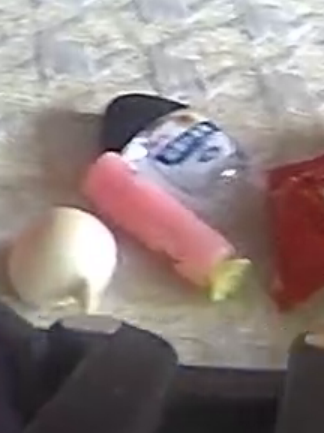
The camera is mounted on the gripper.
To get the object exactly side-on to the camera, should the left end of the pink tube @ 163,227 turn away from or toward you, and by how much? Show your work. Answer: Ends: left 87,170; right 239,283
Axis, right to left (right, down, forward): [-0.77, -0.55, 0.32]
Result: turn it 18 degrees toward me
